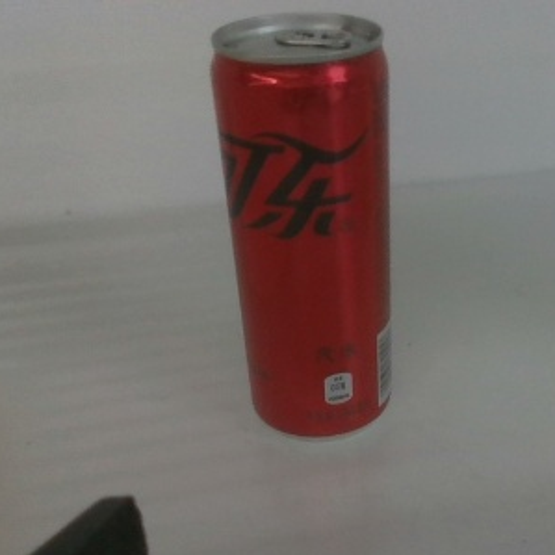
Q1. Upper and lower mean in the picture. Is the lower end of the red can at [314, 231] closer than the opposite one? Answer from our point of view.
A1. No.

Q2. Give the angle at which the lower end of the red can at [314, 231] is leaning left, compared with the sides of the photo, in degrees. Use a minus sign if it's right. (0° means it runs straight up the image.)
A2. -3

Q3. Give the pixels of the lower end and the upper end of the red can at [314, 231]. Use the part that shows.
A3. [324, 434] and [303, 15]

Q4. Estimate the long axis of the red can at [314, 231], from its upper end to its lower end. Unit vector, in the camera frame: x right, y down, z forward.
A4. x=0.06, y=0.86, z=0.51

